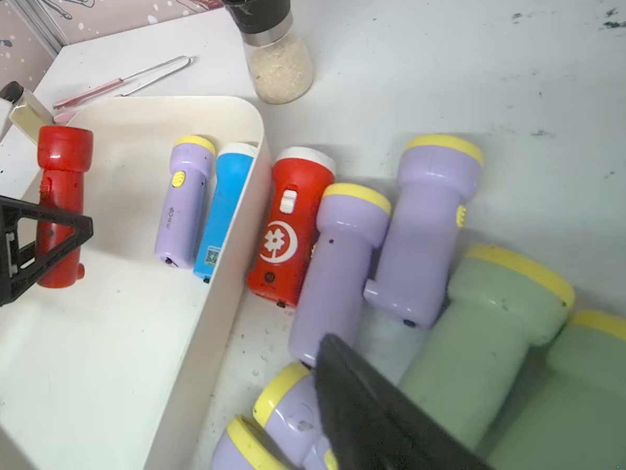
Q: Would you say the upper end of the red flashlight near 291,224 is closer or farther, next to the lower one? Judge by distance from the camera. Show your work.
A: Ends: upper 307,147; lower 274,304
Axis, lower to upper (right, down, forward): (0.22, -0.94, 0.28)
Result: farther
